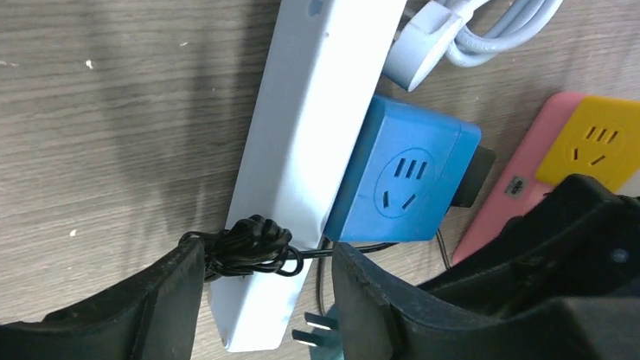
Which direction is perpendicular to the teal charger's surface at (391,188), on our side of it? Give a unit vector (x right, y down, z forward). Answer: [0.49, 0.36, -0.79]
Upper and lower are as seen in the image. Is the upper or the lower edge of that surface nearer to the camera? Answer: upper
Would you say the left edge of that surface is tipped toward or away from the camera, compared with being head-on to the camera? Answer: toward
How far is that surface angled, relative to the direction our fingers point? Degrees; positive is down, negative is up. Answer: -24
